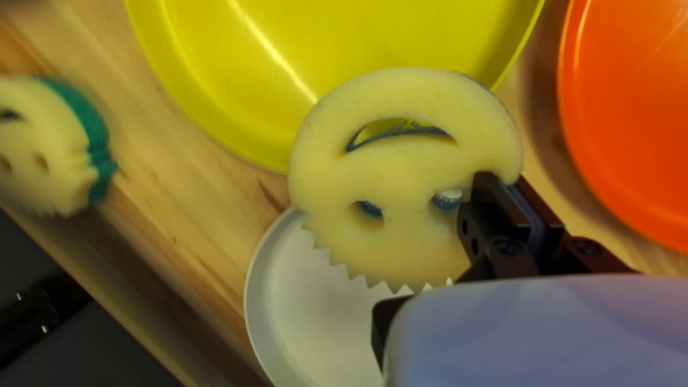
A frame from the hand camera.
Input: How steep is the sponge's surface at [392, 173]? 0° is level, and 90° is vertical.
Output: 8 degrees
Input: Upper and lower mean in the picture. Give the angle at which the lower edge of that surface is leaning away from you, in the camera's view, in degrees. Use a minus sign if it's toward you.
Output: 24
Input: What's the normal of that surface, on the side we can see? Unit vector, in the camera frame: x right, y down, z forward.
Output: (-0.19, 0.45, -0.87)
